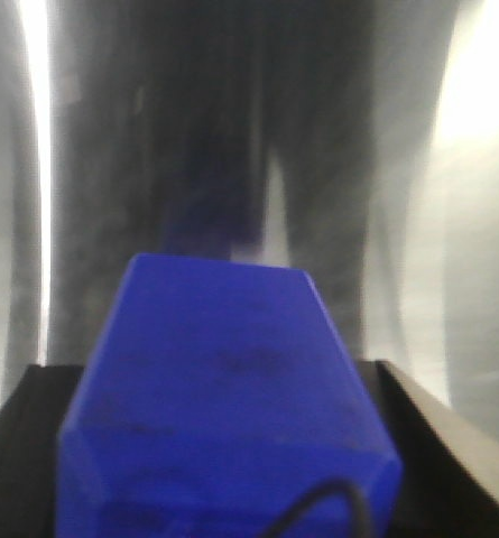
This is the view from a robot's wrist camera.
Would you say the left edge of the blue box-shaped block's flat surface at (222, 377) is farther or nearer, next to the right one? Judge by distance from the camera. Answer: Nearer.
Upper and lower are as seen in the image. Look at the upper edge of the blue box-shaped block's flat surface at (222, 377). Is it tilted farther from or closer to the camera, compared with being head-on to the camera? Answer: Farther.
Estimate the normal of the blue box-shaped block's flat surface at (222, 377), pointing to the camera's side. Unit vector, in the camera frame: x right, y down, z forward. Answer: x=0.11, y=-0.90, z=-0.43
